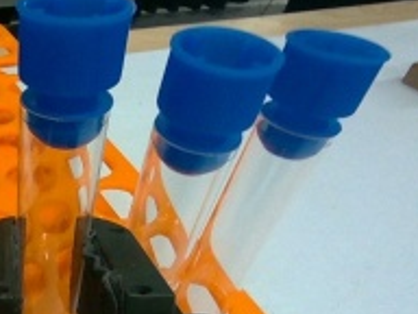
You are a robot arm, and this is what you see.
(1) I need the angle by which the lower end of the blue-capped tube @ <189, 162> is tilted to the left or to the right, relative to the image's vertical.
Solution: 19 deg to the left
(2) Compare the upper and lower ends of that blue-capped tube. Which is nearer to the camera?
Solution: the upper end
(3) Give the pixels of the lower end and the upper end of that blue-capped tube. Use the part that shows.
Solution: <149, 278> and <234, 30>
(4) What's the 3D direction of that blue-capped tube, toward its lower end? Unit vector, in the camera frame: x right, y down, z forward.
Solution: (-0.24, 0.72, 0.66)
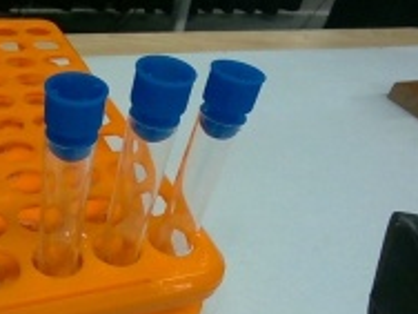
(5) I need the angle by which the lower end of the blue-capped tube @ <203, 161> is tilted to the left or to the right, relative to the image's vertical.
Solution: 22 deg to the left
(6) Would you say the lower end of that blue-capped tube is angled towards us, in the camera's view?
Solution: nope
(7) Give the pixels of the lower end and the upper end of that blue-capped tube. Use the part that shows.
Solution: <166, 253> and <241, 62>
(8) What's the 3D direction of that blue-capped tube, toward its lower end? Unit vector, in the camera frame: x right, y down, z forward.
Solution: (-0.29, 0.74, 0.61)
